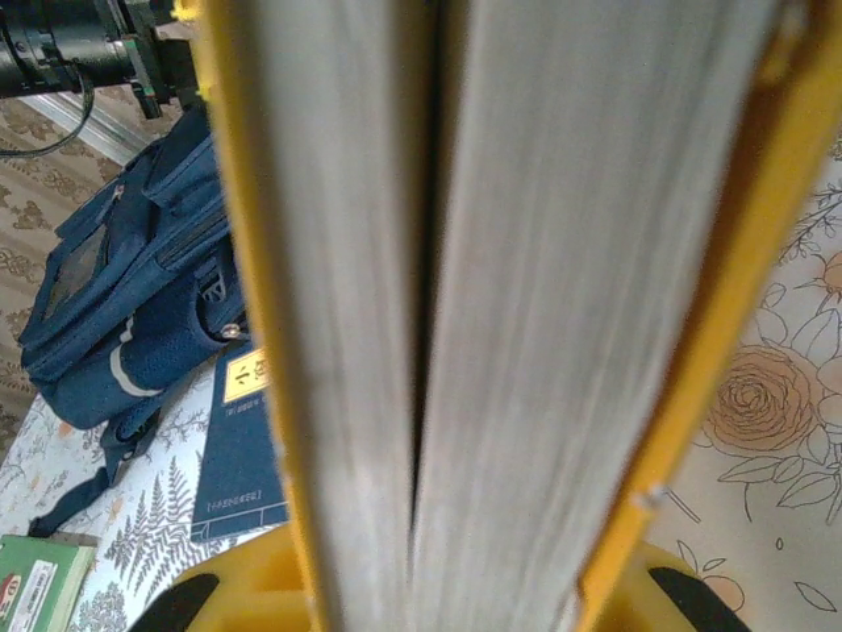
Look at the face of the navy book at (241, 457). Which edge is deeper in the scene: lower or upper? upper
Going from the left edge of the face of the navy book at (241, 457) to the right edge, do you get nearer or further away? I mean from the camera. nearer
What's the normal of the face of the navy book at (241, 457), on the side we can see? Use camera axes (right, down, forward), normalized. [-0.58, -0.40, -0.71]
